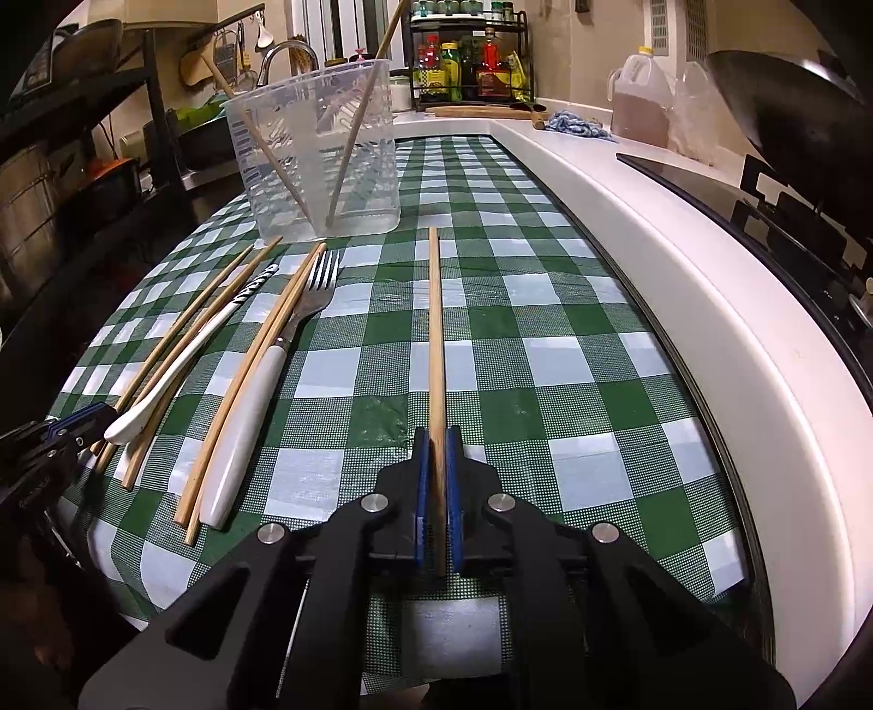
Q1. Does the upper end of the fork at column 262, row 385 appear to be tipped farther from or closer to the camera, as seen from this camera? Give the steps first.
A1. Ends: upper column 340, row 253; lower column 203, row 524
Axis, lower to upper (right, down, forward): (0.05, -0.67, 0.74)
Result: farther

